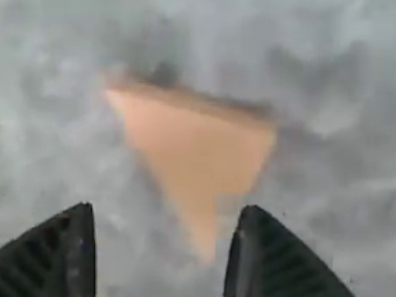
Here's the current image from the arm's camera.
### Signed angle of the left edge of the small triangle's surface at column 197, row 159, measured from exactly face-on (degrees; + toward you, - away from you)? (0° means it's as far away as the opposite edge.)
-2

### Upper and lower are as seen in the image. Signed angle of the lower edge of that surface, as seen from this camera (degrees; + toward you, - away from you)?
-34

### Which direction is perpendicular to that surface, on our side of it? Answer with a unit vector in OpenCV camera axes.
[-0.03, 0.55, -0.83]

